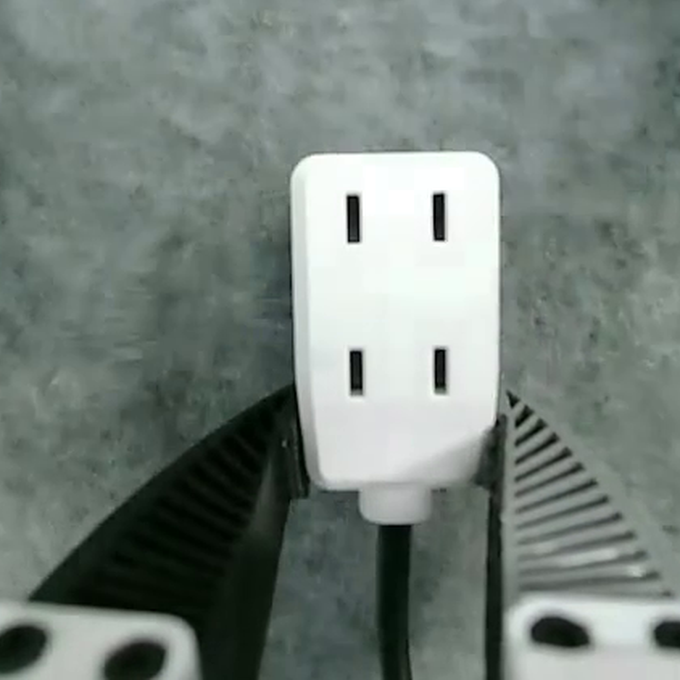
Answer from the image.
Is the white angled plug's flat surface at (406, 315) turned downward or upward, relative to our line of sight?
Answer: down
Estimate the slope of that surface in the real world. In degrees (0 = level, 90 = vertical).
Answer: 9 degrees
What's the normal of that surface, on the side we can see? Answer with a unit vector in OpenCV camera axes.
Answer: (-0.11, 0.26, -0.96)
